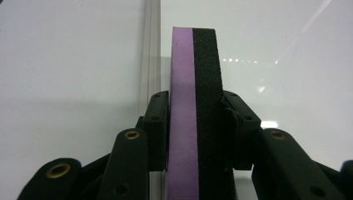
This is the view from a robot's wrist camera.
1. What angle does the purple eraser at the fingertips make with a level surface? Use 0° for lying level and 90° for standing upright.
5°
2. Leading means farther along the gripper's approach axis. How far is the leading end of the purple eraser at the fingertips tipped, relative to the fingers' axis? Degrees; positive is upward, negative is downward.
48
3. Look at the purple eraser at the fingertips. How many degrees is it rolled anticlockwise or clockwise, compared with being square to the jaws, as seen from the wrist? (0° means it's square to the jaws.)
Clockwise by 2°
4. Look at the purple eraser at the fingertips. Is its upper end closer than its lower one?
No
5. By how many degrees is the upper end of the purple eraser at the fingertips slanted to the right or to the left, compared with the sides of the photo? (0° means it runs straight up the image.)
0°
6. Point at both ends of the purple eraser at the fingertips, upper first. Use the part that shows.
(183, 27) and (182, 199)
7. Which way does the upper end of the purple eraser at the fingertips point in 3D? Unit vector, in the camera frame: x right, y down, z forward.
(0.02, -0.91, 0.41)
